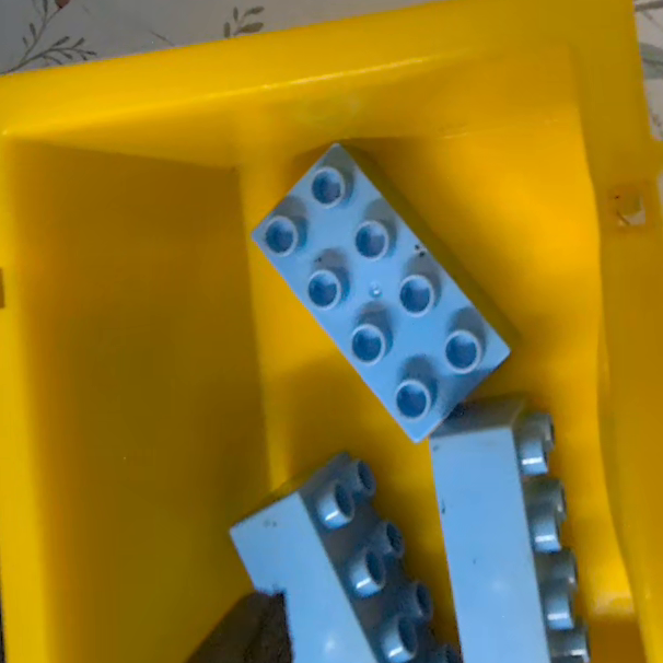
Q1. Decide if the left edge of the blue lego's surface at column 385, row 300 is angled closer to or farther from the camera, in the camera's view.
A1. Farther.

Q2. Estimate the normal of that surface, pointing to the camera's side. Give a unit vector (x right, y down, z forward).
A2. (-0.37, 0.13, -0.92)

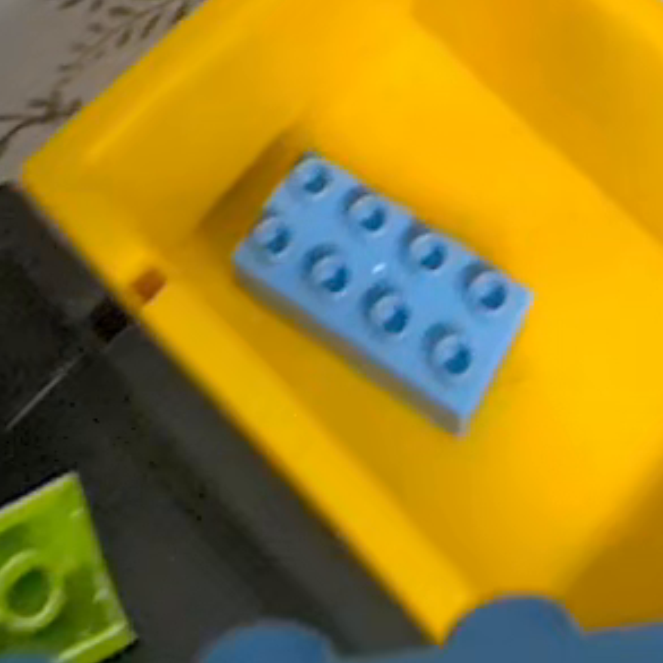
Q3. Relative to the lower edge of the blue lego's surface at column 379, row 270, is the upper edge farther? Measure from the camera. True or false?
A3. True.

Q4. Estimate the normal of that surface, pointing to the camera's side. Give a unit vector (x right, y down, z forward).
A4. (0.00, -0.27, -0.96)

